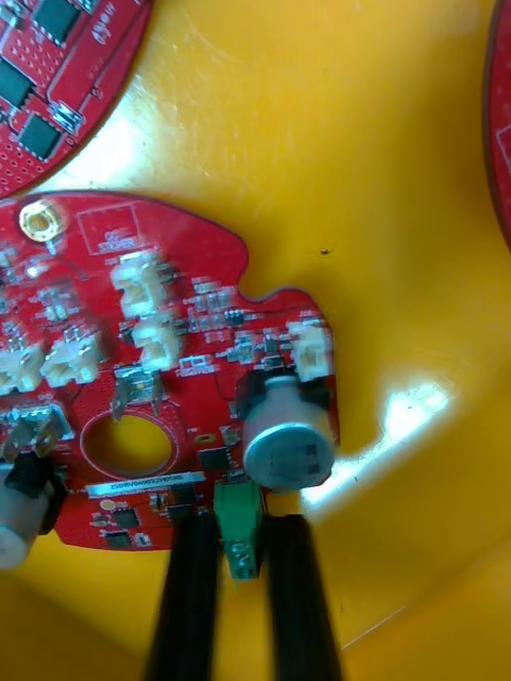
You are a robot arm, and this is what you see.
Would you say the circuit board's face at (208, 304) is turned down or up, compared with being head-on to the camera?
Down.
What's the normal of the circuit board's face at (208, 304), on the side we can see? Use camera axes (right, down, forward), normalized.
[0.08, 0.53, -0.84]
